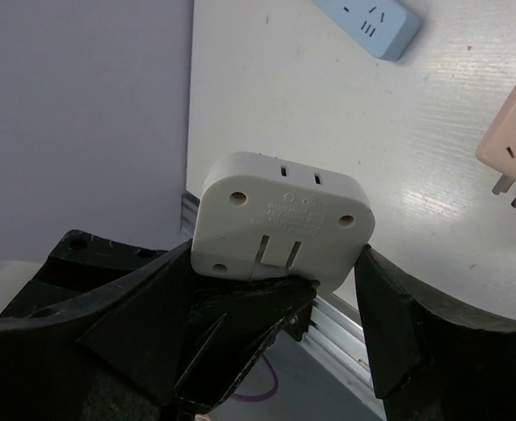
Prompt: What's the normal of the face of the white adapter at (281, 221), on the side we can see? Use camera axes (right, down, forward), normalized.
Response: x=-0.01, y=0.57, z=-0.82

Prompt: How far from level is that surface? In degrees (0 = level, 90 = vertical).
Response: 57 deg

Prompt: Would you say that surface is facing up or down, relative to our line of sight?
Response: Down

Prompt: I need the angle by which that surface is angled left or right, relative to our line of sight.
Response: 3 deg right

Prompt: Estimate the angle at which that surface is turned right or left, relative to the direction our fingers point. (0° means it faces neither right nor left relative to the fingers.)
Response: 4 deg right

